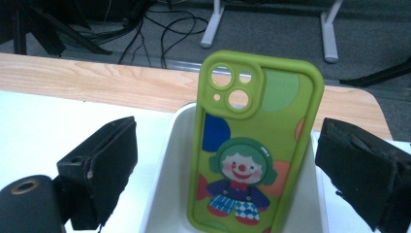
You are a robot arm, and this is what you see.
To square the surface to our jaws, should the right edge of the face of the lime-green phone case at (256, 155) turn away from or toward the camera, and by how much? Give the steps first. Normal (right, down, forward): (-0.24, 0.32, -0.92)
Line between the fingertips: (1.00, 0.01, 0.01)
Result: turn it 14° away from the camera
